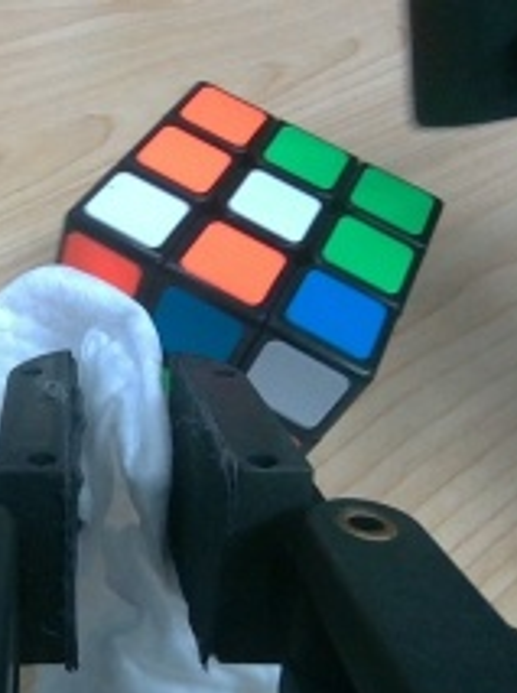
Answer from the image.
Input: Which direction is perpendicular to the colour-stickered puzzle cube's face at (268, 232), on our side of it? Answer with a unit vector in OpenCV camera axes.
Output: [0.35, -0.54, -0.76]
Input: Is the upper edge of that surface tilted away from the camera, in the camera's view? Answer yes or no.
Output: Yes
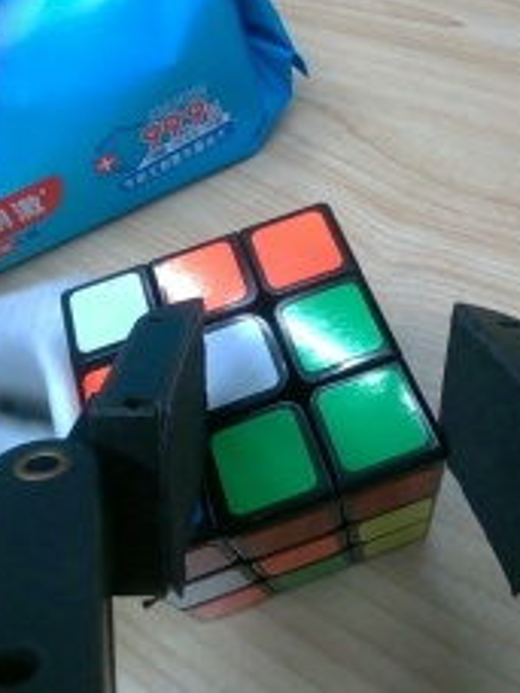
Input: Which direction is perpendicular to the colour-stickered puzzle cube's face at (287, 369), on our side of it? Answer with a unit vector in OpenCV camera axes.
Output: [-0.12, -0.40, -0.91]
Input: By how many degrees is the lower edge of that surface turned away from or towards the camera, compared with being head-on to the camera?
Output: Towards the camera by 22°
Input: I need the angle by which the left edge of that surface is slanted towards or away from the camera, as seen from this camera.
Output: Away from the camera by 5°
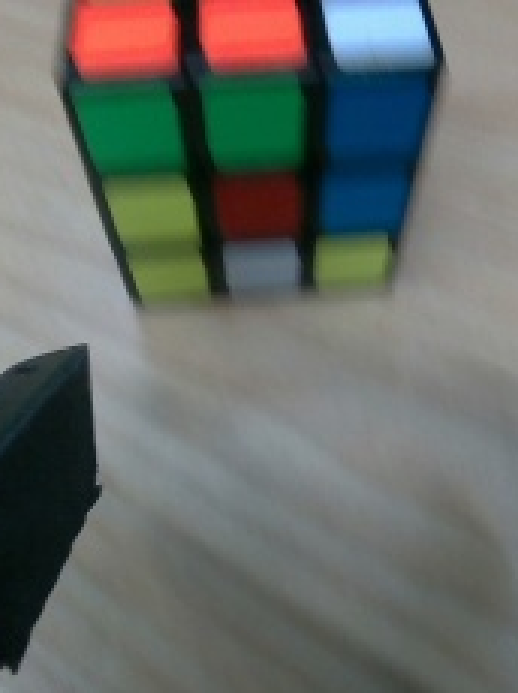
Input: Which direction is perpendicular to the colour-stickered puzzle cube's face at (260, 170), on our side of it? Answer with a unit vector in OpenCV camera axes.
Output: [0.07, 0.85, -0.52]
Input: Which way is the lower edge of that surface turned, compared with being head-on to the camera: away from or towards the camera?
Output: Away from the camera
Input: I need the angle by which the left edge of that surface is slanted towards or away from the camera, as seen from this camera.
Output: Towards the camera by 6°
